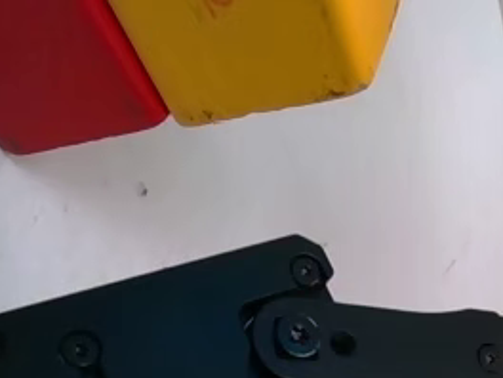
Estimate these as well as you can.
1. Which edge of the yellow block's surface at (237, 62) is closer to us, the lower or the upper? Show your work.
Normal (right, down, forward): x=-0.27, y=0.65, z=-0.71
Result: upper
